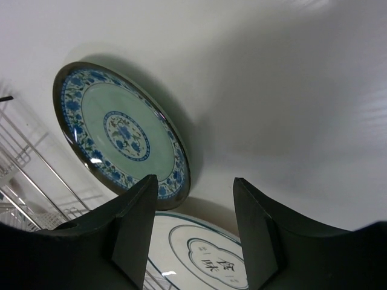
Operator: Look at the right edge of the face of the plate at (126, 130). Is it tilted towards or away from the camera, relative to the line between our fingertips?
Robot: Towards the camera.
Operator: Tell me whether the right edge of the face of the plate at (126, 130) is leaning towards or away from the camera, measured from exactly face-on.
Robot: Towards the camera.
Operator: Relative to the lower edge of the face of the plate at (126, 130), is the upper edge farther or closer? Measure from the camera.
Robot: Closer.
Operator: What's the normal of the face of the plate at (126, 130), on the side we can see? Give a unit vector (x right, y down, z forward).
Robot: x=-0.48, y=0.55, z=-0.69
